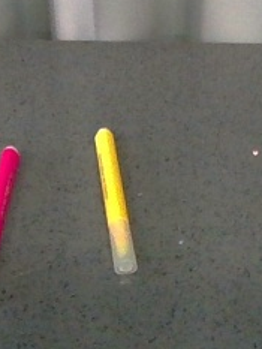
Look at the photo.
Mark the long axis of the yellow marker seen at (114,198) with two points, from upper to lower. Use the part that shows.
(102,128) and (126,274)
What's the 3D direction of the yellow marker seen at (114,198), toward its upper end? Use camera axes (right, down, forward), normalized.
x=-0.15, y=-0.74, z=0.65
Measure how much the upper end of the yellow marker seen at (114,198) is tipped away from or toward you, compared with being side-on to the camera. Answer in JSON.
{"direction": "away", "degrees": 40}
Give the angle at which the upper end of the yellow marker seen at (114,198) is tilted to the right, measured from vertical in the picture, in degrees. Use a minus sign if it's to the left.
-9
